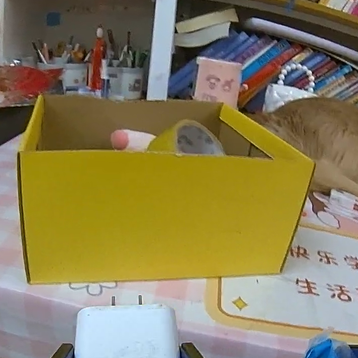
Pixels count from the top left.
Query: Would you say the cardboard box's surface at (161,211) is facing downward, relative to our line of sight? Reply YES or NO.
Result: YES
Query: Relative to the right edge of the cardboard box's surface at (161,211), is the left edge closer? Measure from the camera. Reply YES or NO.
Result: YES
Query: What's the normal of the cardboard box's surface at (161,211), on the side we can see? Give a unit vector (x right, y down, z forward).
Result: [0.26, 0.42, -0.87]
